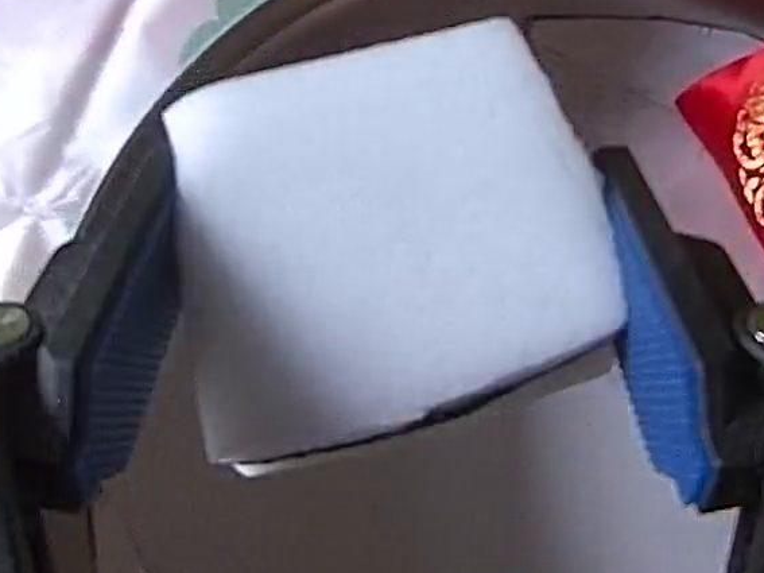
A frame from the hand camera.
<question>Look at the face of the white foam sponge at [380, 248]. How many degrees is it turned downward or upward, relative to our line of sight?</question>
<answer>Up by 21°</answer>
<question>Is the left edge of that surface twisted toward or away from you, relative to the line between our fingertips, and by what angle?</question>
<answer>Away by 2°</answer>
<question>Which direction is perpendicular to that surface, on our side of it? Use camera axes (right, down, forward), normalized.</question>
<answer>(-0.02, -0.32, -0.95)</answer>
